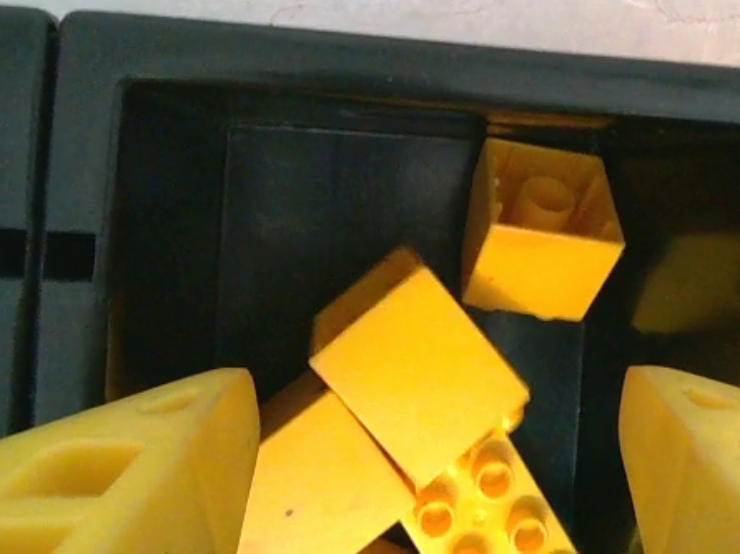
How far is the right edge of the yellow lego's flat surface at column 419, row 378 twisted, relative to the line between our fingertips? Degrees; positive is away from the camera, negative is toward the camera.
7
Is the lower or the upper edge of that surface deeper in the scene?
lower
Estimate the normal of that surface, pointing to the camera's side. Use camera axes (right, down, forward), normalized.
x=0.03, y=0.17, z=-0.98
